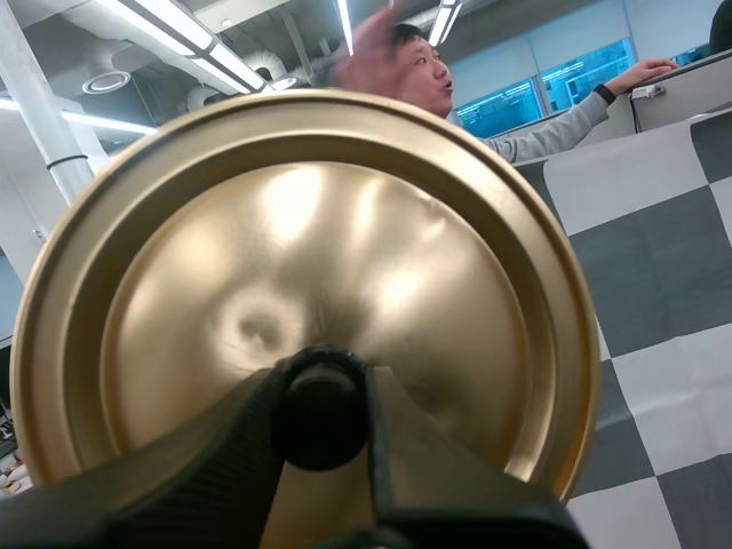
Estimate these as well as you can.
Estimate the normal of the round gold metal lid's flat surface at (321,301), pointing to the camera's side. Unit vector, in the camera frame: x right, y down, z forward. (0.05, -0.03, -1.00)
